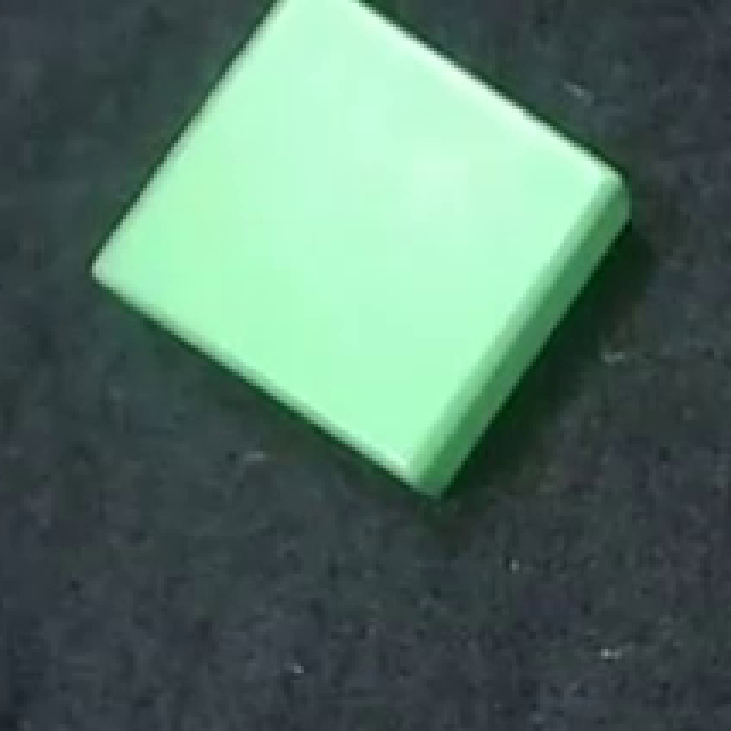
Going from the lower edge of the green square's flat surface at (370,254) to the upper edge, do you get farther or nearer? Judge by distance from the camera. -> Farther.
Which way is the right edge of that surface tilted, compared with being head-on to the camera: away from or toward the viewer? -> Toward.
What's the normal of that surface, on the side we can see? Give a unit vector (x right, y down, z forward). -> (-0.28, -0.27, -0.92)
